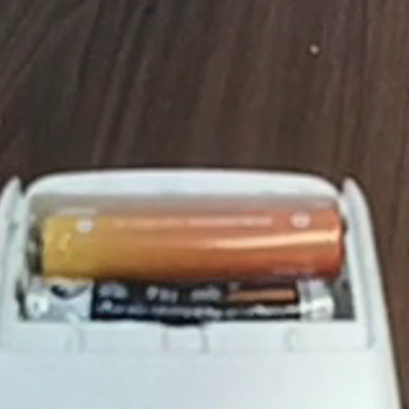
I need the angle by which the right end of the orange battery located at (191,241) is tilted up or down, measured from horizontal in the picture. 2° up
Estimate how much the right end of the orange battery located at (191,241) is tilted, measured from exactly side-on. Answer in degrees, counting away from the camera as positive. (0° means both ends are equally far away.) 2
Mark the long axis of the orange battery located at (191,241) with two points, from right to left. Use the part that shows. (343,235) and (39,246)
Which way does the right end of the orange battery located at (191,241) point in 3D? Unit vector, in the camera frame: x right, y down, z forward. (1.00, -0.03, 0.05)
